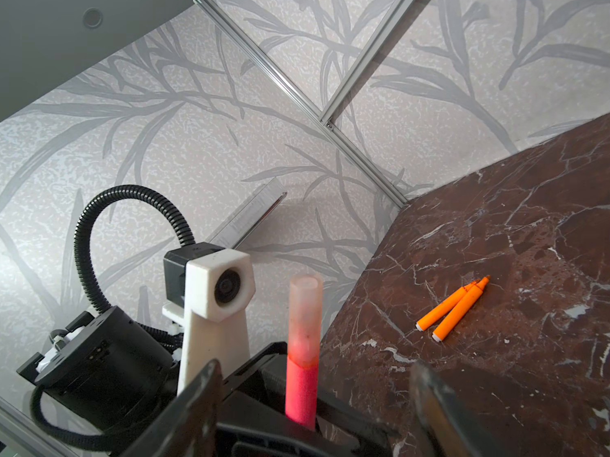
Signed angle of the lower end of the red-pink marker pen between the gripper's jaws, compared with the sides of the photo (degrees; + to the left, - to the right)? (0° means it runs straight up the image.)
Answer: 2
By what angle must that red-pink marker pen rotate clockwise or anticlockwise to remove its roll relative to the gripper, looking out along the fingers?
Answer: turn it anticlockwise by 2°
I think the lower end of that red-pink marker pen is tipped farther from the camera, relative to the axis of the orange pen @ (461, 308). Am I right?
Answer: yes
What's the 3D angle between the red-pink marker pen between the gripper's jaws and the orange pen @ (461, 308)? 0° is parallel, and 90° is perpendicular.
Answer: 43°
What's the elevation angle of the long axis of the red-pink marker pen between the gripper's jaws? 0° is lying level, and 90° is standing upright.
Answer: 40°
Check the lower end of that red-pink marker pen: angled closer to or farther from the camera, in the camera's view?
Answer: farther
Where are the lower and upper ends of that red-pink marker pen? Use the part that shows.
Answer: (301, 428) and (307, 275)
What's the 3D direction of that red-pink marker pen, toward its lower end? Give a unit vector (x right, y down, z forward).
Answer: x=-0.03, y=0.96, z=0.29
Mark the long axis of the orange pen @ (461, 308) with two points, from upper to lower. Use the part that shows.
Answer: (489, 276) and (435, 340)
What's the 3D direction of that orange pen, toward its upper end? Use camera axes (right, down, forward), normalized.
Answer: x=0.68, y=-0.73, z=-0.02
